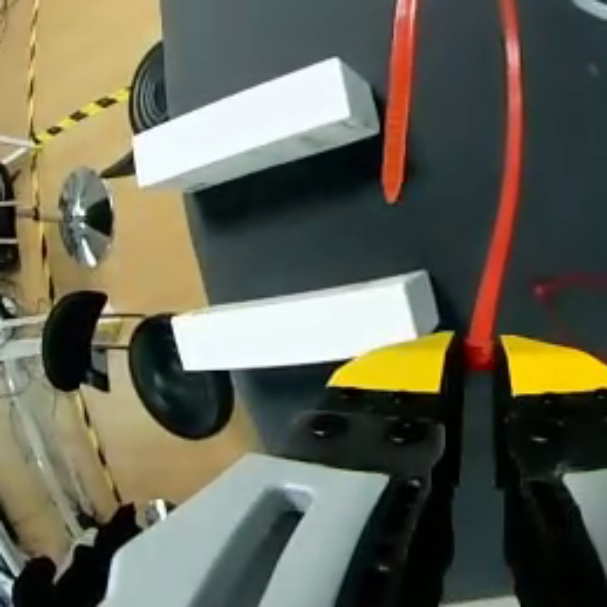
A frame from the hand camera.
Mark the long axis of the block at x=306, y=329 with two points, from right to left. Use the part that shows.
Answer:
x=436, y=303 and x=176, y=346
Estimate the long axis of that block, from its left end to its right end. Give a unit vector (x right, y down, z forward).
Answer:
x=0.87, y=-0.19, z=-0.45
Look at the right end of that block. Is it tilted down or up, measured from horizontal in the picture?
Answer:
Up
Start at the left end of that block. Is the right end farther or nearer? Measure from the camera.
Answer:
Nearer
